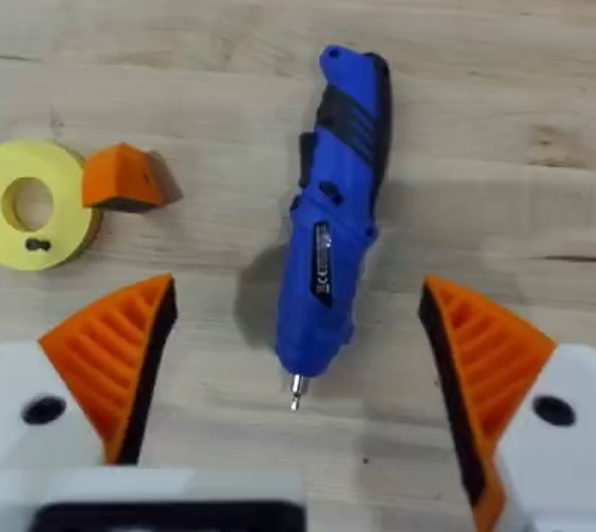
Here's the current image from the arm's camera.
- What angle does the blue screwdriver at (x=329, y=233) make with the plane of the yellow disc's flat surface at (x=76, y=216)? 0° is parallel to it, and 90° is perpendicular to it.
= 2°
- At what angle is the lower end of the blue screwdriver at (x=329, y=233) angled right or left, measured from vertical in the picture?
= 10° left
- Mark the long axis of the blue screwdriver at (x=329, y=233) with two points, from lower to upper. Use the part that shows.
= (x=297, y=410) and (x=363, y=49)
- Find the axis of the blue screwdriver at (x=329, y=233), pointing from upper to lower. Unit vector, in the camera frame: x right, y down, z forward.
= x=-0.18, y=0.98, z=0.03
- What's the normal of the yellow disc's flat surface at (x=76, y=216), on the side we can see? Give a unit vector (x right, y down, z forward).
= x=-0.05, y=0.06, z=-1.00
